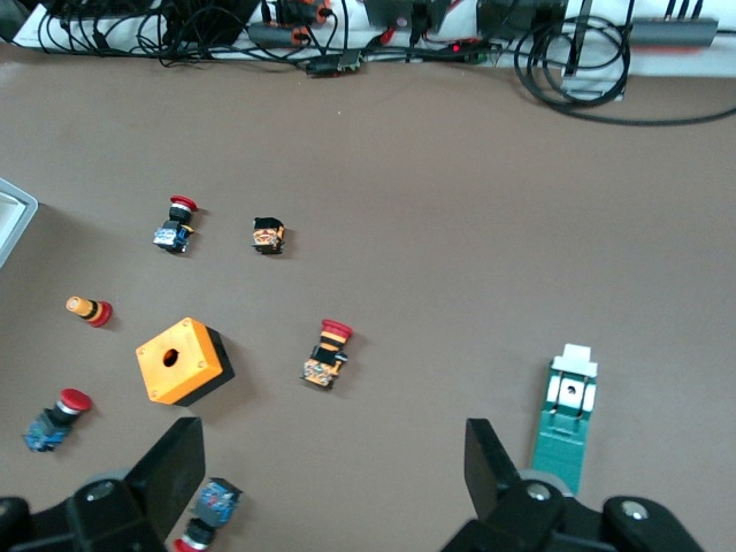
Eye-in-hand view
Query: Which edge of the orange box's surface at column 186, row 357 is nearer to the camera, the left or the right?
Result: right
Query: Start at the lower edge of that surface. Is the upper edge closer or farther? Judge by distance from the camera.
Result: farther
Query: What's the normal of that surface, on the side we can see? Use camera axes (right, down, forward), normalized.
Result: (-0.26, -0.37, -0.89)
